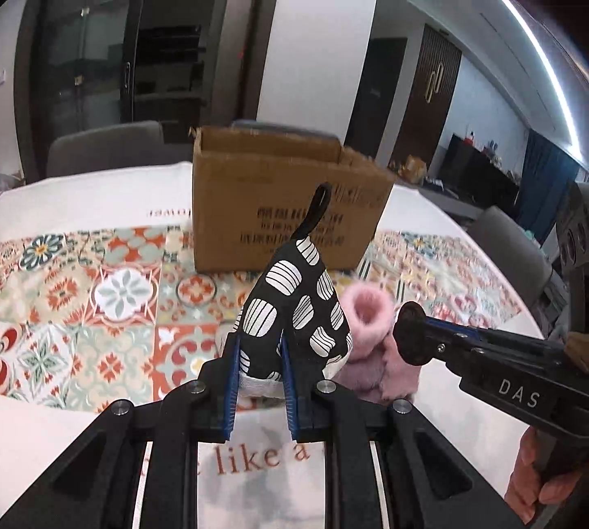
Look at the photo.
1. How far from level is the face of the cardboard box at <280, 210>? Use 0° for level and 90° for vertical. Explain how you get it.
Normal (right, down, forward): x=0.26, y=0.67, z=-0.70
Up: x=0.23, y=-0.74, z=-0.63
Result: 90 deg
